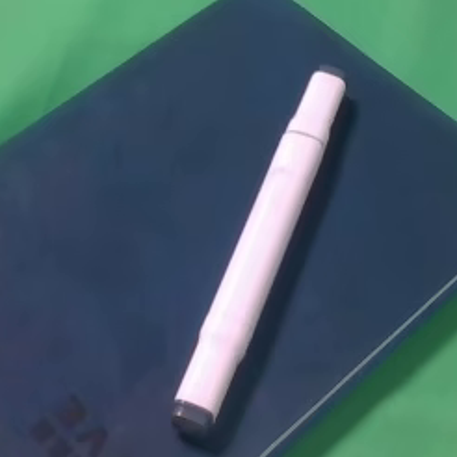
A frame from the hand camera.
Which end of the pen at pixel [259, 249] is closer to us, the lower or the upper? The lower end.
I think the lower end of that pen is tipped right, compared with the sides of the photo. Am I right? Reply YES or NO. NO
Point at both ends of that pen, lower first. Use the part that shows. [182, 433] and [335, 69]
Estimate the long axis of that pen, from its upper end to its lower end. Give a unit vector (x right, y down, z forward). (-0.35, 0.80, -0.49)
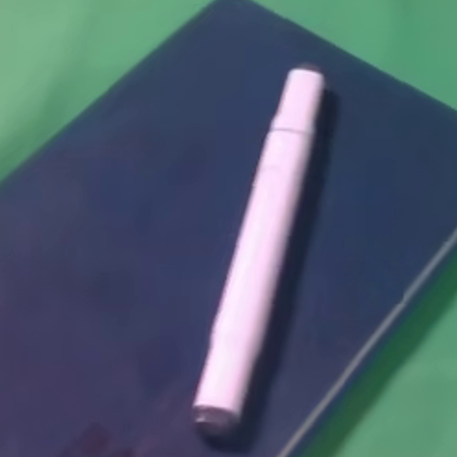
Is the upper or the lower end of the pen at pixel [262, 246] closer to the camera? The lower end.
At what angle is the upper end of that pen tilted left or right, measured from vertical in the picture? Right by 15 degrees.
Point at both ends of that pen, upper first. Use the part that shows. [309, 66] and [211, 437]
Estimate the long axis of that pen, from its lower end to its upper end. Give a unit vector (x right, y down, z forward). (0.23, -0.83, 0.50)
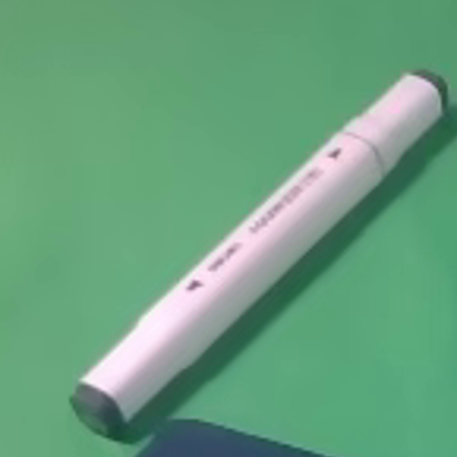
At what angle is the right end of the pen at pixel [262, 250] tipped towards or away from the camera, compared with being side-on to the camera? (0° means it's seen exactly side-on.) Away from the camera by 30 degrees.
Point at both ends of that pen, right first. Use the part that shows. [440, 83] and [81, 418]
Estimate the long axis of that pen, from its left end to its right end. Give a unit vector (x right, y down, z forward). (0.64, -0.59, 0.49)
